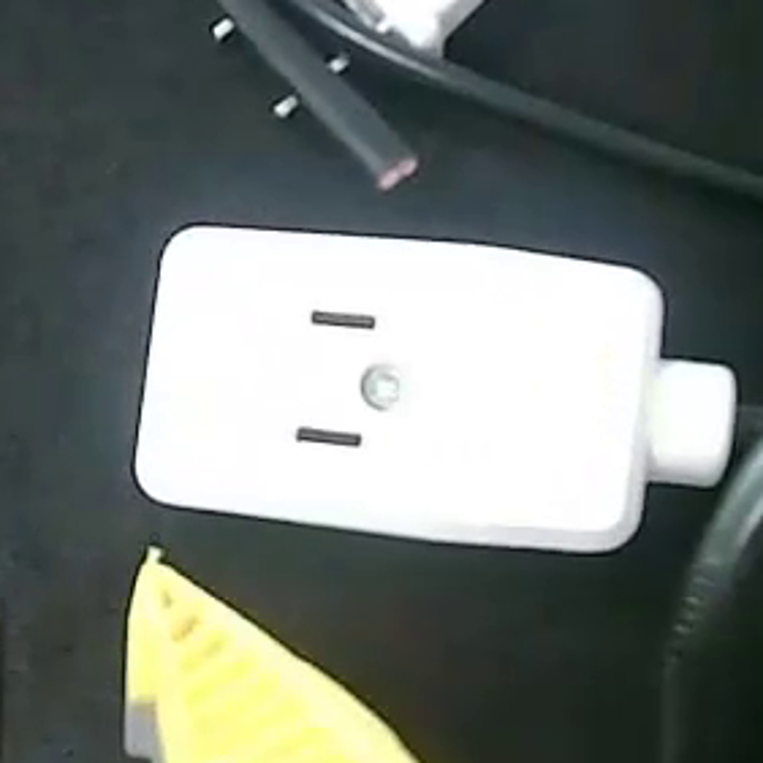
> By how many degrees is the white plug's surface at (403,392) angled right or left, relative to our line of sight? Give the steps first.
Normal (right, down, forward): (-0.01, -0.18, -0.98)
Result: 0°
